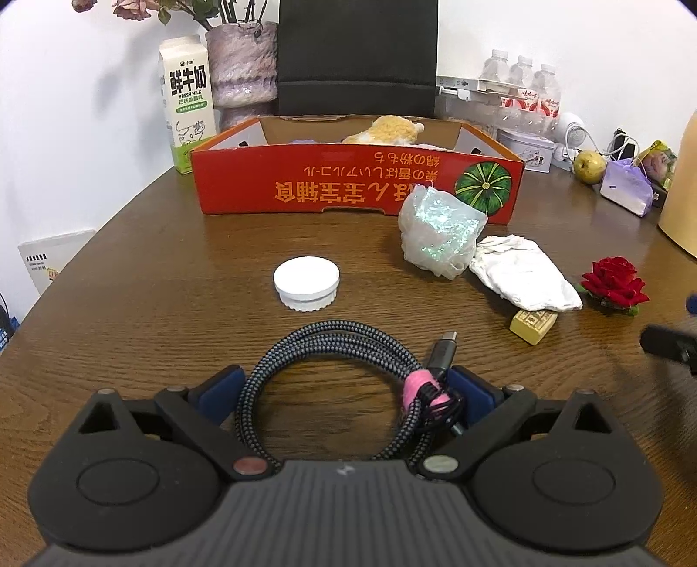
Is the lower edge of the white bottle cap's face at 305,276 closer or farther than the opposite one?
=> Closer.
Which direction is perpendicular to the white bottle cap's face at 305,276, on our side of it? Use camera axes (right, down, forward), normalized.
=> (0.03, -0.77, -0.64)
